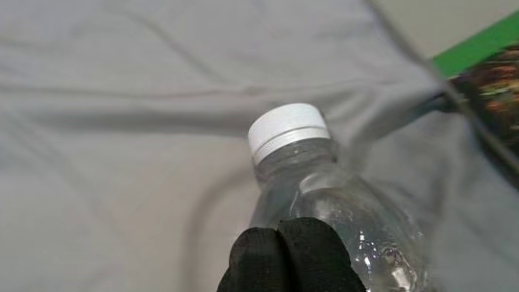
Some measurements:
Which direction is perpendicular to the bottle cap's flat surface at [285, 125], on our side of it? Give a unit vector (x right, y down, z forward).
x=-0.28, y=-0.31, z=-0.91
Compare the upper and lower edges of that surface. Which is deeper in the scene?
upper
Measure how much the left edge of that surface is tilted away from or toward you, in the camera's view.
away by 13°
